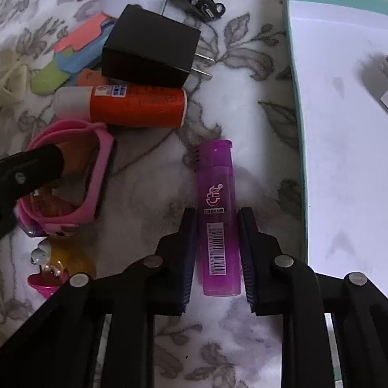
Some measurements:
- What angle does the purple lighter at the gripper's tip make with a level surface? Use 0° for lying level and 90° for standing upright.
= 2°
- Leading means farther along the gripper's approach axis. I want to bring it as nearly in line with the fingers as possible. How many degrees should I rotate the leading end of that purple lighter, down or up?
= turn it down by 61°
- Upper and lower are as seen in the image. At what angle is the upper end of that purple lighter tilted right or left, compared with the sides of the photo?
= left by 3°
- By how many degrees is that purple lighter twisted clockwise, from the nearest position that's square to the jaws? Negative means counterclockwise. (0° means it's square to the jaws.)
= -3
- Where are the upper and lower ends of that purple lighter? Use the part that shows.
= (213,140) and (221,296)
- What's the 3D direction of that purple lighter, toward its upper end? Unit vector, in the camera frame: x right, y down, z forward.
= (-0.04, -1.00, 0.07)
